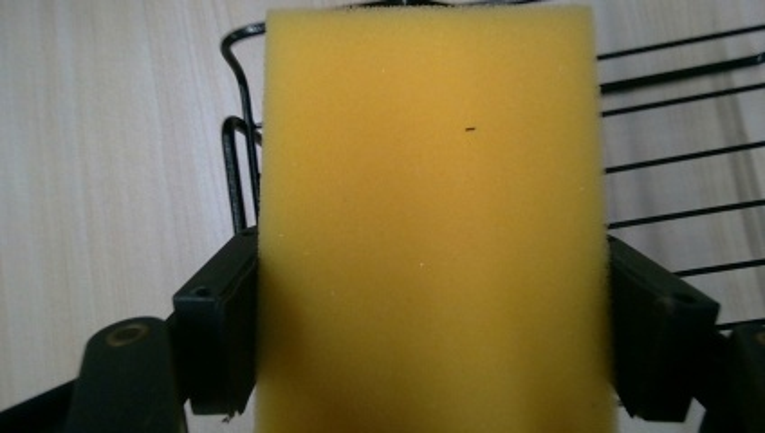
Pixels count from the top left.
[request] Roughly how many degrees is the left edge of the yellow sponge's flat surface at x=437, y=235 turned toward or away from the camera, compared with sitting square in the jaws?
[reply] away from the camera by 1 degree
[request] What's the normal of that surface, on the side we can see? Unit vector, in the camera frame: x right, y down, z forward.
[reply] [-0.02, -0.02, -1.00]
